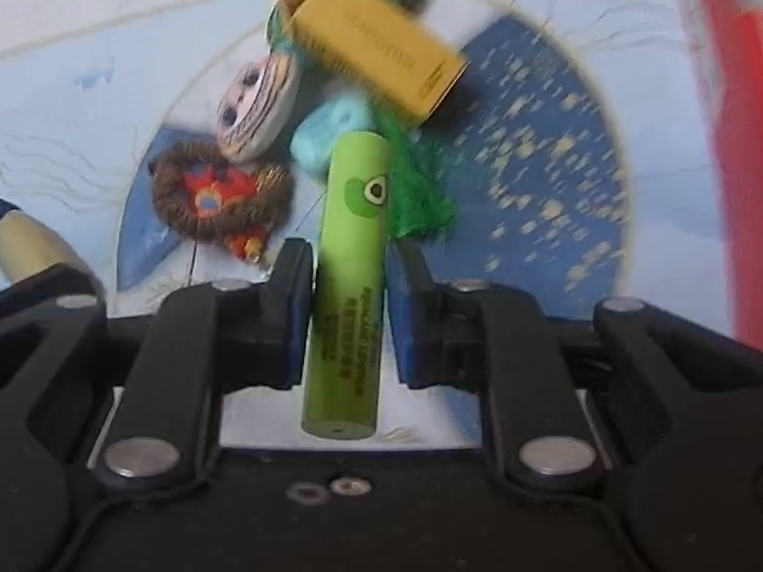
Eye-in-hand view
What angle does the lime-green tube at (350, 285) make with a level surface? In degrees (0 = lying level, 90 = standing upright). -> 5°
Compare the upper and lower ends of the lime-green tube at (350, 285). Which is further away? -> the upper end
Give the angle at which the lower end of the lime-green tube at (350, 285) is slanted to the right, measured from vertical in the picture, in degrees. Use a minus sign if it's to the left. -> -5
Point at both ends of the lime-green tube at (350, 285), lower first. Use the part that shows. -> (336, 440) and (364, 129)
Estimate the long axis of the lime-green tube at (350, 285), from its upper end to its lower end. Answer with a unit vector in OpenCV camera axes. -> [-0.06, 0.94, -0.33]
